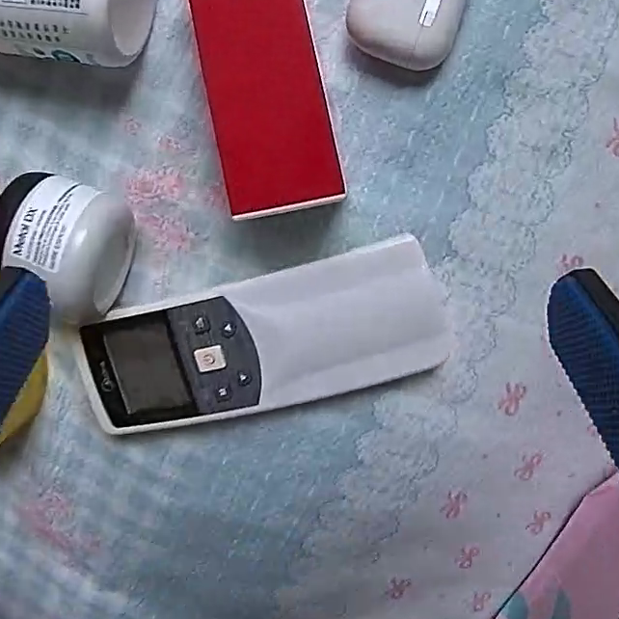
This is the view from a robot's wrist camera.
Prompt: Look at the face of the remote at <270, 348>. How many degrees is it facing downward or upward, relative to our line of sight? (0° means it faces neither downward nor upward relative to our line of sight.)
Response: 18 degrees down.

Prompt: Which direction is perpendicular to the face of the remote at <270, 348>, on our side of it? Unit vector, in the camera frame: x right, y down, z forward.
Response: [-0.07, 0.24, -0.97]

